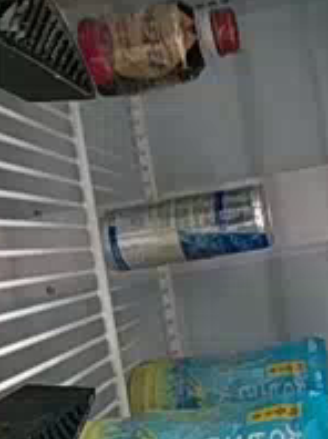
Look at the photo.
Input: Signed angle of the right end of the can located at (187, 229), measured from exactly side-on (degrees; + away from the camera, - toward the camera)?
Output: -15
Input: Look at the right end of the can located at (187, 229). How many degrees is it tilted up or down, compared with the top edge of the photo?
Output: 10° up
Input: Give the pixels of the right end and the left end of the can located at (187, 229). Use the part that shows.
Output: (267, 216) and (103, 244)
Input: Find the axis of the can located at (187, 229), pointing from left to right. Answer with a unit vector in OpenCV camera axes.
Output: x=0.94, y=-0.17, z=-0.29
